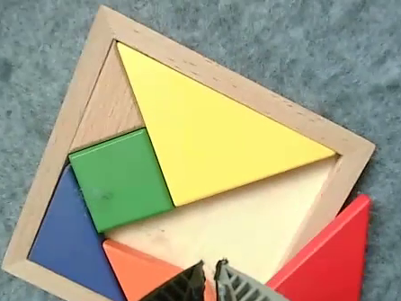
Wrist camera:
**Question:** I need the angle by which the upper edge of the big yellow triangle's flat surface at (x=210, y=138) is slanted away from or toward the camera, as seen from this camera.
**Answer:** 1° toward

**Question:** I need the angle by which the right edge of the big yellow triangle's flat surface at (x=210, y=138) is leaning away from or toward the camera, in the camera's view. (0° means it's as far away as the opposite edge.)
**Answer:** 6° toward

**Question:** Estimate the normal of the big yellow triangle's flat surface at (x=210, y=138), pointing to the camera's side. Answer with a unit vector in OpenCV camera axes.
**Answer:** [-0.14, 0.05, -0.99]

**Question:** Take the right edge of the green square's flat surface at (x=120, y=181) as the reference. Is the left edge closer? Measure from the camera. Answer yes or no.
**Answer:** no

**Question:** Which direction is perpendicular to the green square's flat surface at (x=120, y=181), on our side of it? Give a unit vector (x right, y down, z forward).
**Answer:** [-0.16, 0.06, -0.99]

